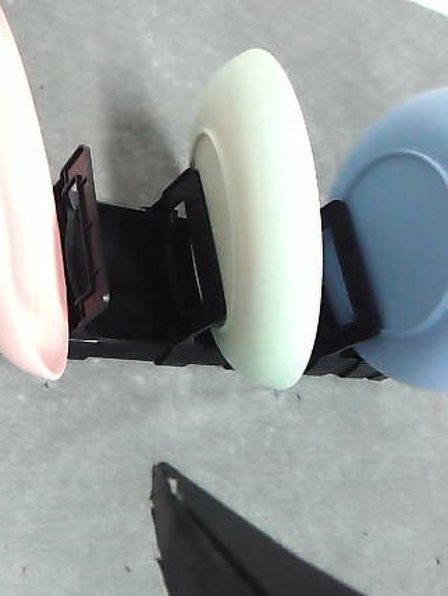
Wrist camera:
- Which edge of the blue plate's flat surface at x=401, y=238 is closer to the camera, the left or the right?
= The right edge
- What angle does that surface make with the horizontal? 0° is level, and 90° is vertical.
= 78°
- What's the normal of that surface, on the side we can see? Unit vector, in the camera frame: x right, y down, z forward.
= (-0.86, 0.02, -0.51)
